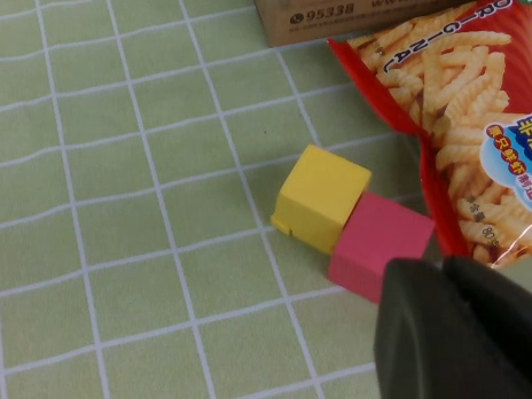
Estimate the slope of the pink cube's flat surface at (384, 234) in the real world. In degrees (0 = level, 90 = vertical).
2°

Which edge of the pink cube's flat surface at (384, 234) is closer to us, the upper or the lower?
lower

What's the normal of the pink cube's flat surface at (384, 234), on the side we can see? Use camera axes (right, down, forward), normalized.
x=0.02, y=-0.47, z=-0.88

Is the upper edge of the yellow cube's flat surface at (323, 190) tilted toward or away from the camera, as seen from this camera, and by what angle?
away by 29°

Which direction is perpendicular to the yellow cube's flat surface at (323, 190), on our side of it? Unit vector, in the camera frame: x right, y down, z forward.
x=0.04, y=-0.47, z=-0.88

